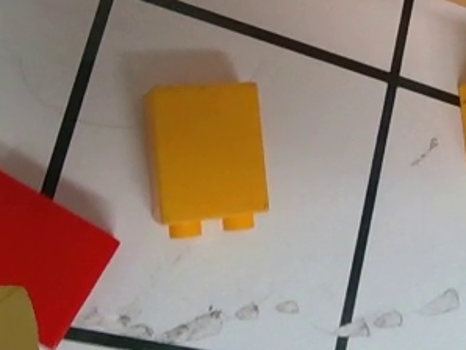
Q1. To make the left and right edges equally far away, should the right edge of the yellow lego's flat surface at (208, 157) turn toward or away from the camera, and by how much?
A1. Turn it toward the camera by 13°.

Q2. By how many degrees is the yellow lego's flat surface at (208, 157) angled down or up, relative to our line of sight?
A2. Up by 2°.

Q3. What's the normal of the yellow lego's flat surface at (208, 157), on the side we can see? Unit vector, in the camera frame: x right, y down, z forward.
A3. x=0.26, y=0.00, z=-0.97

